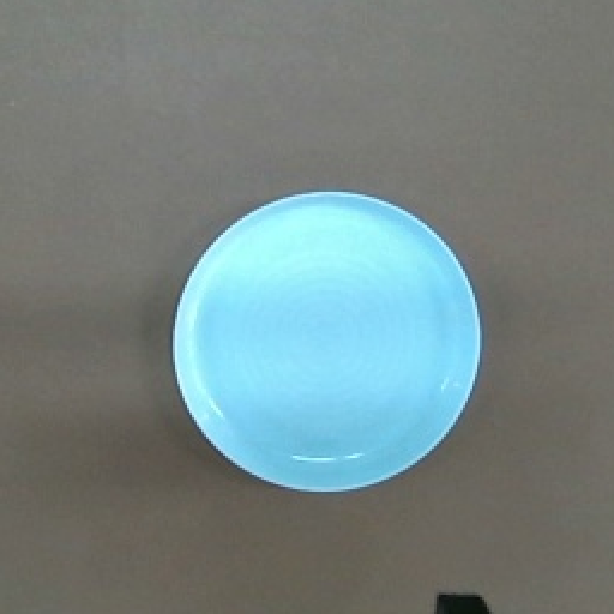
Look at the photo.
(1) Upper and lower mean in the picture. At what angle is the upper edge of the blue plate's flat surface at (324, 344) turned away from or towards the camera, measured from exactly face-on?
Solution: 13 degrees towards
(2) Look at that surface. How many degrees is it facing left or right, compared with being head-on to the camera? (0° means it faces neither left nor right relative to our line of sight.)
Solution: 7 degrees right
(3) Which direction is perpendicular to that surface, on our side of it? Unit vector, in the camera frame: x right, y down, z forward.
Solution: (0.10, 0.18, -0.98)
